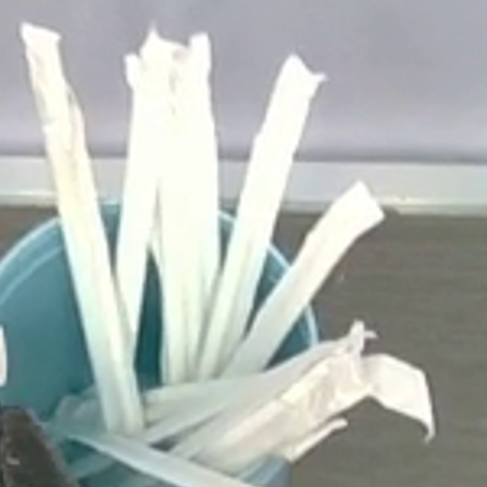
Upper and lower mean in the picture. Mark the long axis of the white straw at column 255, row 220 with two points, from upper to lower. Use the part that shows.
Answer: column 301, row 58 and column 210, row 378
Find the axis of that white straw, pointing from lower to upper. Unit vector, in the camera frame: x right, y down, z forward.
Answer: x=0.23, y=-0.85, z=-0.48
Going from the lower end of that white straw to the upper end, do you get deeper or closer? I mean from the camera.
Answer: closer
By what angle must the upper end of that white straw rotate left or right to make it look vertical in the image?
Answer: turn it left by 16 degrees
